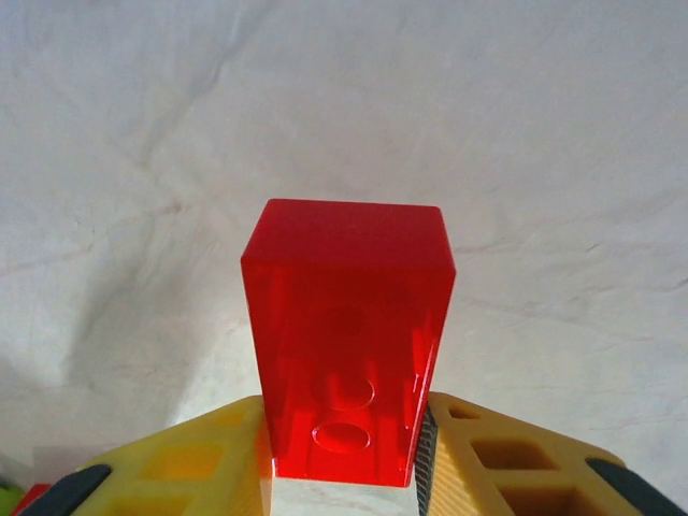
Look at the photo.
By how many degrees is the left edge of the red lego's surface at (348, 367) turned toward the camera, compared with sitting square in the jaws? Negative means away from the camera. -3
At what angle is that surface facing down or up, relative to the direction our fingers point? down by 5°
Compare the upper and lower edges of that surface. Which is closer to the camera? upper
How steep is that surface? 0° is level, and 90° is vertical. 8°
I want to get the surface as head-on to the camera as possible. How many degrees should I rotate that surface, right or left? turn it right by 3°
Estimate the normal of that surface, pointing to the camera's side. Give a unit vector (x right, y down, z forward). x=-0.05, y=0.52, z=-0.85
